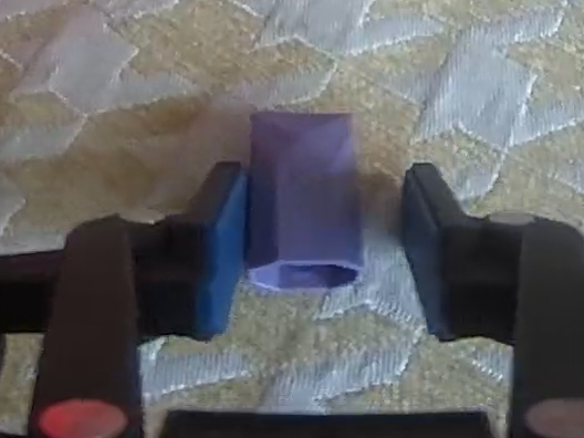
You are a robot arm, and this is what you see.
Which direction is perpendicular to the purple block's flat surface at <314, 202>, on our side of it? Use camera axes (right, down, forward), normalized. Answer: [0.03, -0.44, -0.90]
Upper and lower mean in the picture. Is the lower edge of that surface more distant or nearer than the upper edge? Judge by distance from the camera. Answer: Nearer
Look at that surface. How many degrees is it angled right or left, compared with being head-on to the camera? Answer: Right by 3 deg
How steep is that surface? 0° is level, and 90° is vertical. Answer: 6 deg
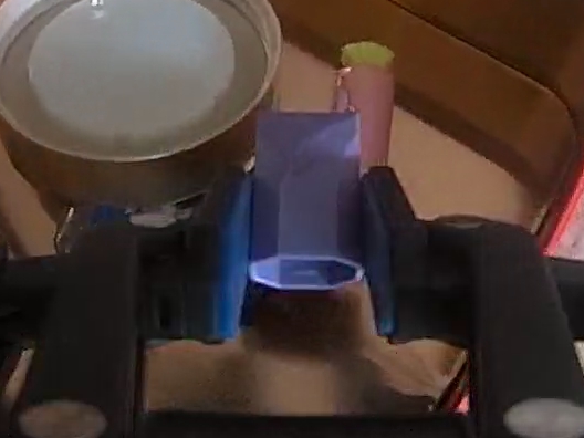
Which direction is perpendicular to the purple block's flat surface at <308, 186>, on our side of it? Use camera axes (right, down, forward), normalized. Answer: [-0.14, -0.46, -0.88]
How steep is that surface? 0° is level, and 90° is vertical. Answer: 11 deg
